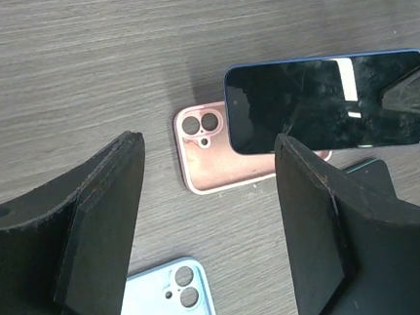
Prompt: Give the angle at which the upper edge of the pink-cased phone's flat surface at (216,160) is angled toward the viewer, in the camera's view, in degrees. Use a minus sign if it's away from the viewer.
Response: 1

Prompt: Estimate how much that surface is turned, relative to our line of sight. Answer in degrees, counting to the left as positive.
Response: -22

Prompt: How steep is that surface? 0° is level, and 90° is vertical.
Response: 2°

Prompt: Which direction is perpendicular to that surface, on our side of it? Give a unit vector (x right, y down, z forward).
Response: (0.36, 0.01, -0.93)

